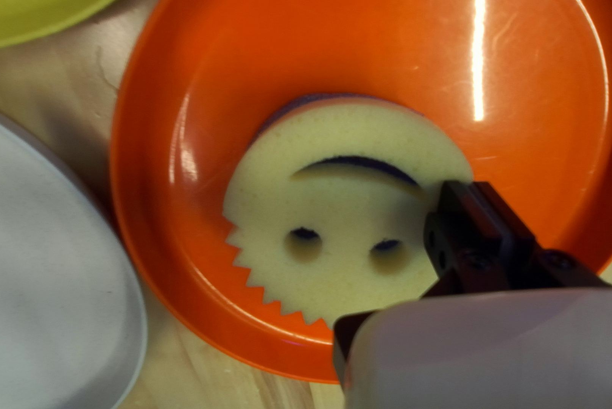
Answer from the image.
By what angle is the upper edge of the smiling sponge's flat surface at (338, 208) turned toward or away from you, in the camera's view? toward me by 28 deg
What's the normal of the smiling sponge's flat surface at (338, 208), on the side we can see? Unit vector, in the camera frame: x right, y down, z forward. [-0.01, 0.46, -0.89]
